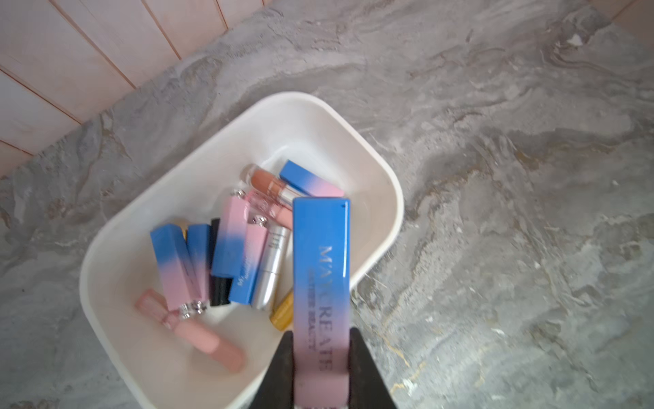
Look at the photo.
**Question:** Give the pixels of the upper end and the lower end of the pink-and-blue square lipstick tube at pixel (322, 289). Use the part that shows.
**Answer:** (322, 197) and (322, 407)

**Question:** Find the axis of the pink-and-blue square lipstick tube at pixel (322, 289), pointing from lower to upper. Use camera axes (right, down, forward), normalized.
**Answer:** x=0.00, y=-1.00, z=0.00

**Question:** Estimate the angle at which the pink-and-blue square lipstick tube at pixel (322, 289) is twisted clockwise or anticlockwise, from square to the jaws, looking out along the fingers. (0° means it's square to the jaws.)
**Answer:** 0°.

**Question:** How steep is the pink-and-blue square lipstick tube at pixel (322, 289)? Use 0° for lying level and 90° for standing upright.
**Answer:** 15°.

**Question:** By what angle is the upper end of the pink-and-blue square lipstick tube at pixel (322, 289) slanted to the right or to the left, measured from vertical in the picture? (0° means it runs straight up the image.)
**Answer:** 0°.

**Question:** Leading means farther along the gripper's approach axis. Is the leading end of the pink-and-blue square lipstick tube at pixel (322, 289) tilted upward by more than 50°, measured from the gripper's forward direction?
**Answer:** Yes.

